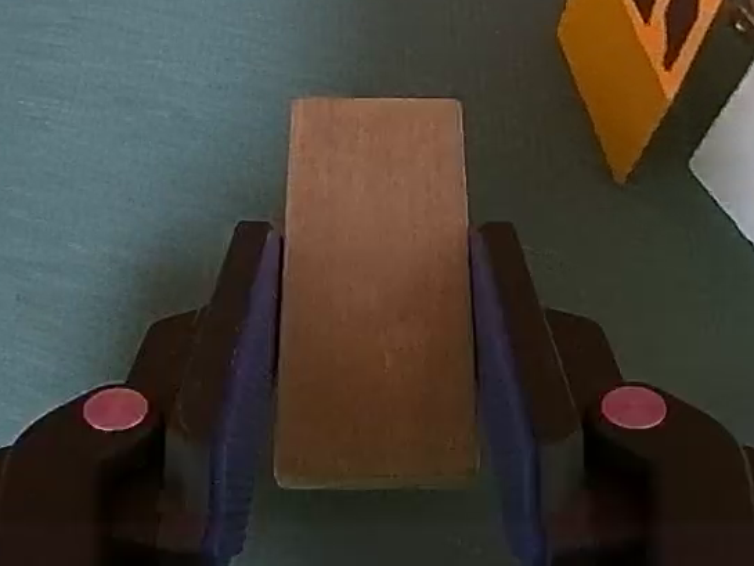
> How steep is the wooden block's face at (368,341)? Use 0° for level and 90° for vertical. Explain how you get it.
Normal (right, down, forward): (0.06, -0.20, -0.98)
Up: (0.09, -0.40, -0.91)
Result: 12°
